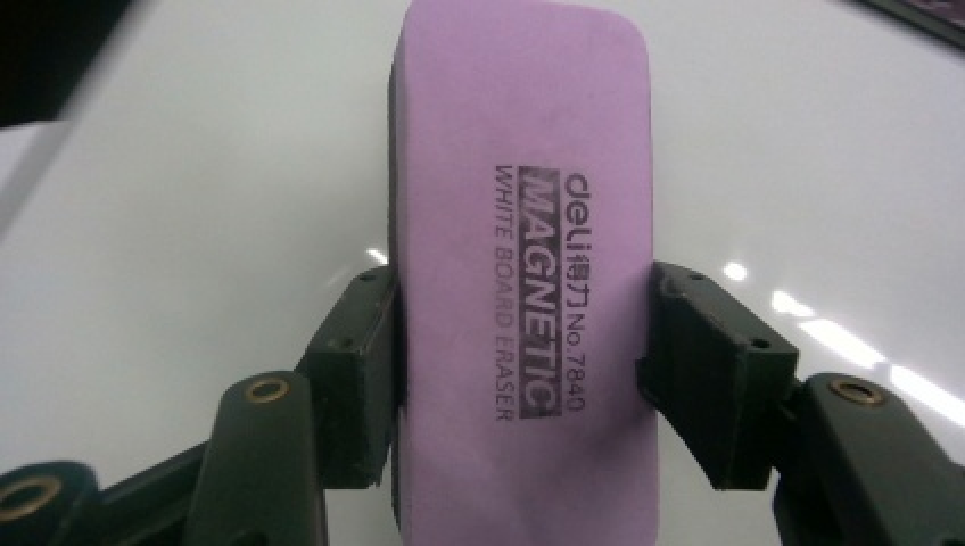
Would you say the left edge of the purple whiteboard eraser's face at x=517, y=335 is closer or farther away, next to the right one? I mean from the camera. Closer
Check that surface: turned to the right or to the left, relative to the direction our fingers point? Right
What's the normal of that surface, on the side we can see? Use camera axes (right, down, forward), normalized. (0.22, 0.01, -0.98)
